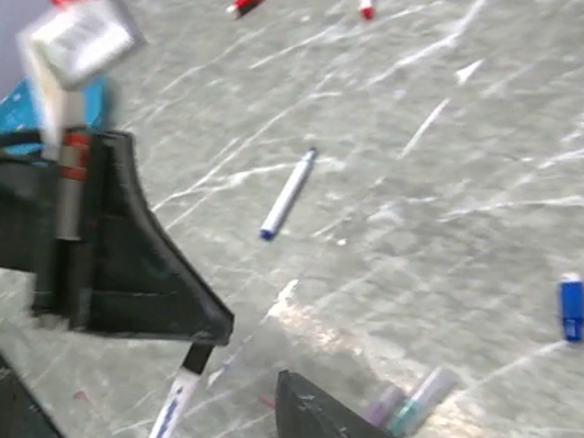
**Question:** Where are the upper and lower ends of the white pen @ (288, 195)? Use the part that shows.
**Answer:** (314, 148) and (263, 239)

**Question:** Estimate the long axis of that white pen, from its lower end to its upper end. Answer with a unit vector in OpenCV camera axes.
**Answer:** [0.44, -0.81, 0.39]

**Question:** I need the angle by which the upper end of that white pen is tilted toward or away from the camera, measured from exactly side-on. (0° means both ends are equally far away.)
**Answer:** away by 25°

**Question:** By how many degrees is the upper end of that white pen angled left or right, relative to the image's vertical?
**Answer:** right by 29°

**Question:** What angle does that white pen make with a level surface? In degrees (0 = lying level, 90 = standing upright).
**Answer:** 1°

